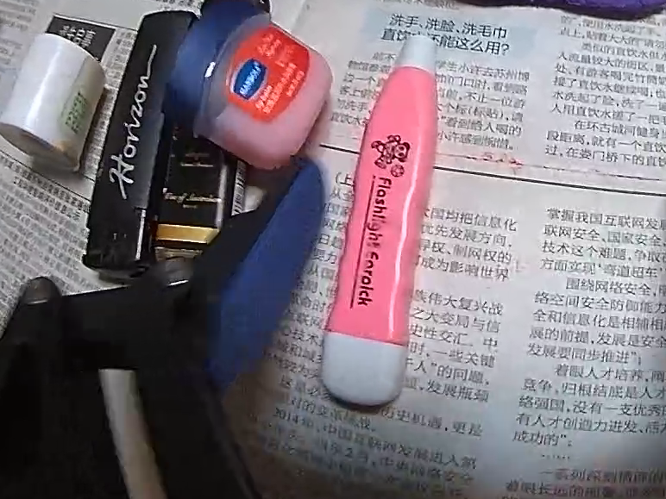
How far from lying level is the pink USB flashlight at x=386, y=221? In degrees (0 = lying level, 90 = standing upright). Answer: 0°
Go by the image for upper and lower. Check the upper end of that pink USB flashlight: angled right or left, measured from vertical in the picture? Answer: Right
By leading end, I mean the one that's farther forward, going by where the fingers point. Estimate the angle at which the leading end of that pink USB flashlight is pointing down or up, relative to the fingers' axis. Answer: 38° up
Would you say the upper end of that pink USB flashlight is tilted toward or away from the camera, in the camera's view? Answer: Away
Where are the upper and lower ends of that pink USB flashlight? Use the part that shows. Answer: x=423, y=35 and x=357, y=404
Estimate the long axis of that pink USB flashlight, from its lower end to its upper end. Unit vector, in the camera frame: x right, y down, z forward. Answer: x=0.22, y=-0.96, z=0.16
